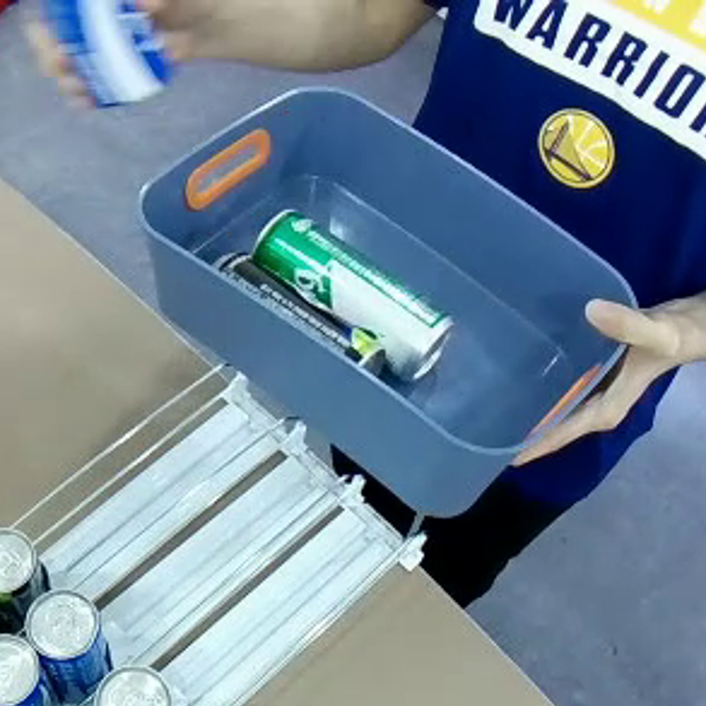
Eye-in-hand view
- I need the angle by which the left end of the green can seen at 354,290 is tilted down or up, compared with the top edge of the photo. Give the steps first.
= Ends: left 262,229; right 443,353
Result: up by 35°
